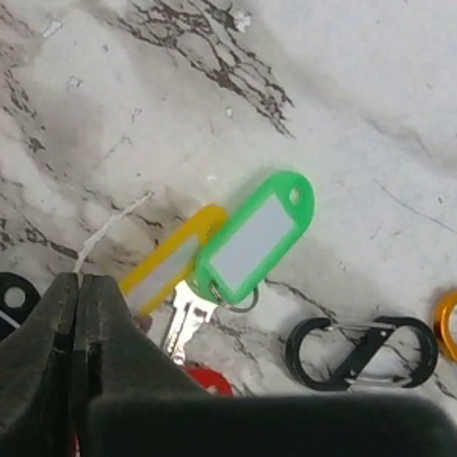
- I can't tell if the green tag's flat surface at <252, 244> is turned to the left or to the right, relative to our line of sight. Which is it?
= right
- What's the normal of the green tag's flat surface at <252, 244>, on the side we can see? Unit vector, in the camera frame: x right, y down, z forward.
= [0.59, 0.05, -0.80]
